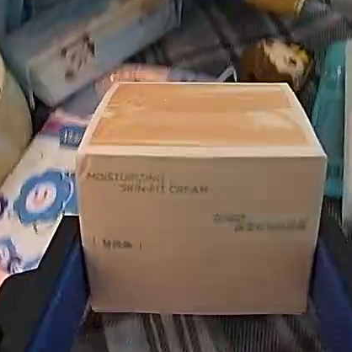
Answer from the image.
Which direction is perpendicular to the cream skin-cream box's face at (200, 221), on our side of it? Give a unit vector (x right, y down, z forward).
x=-0.04, y=0.34, z=-0.94

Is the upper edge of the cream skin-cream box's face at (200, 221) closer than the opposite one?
yes

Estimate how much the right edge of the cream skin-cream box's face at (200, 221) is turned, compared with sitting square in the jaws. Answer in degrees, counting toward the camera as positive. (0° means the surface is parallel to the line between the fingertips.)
0

